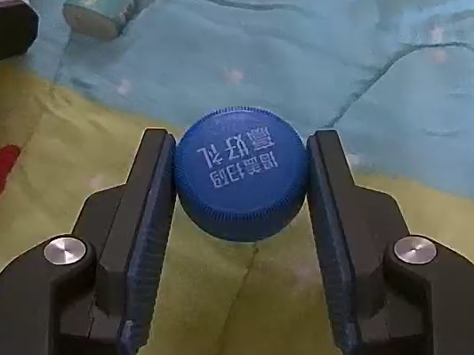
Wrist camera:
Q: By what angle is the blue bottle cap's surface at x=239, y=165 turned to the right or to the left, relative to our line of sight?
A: 5° to the left.
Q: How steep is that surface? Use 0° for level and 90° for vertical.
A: 5°.
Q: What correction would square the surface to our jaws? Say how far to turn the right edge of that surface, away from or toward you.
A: Turn it 4° away from me.
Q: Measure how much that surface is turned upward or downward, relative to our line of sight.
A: 22° upward.
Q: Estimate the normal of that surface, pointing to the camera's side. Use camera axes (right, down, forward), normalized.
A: (-0.09, -0.35, -0.93)
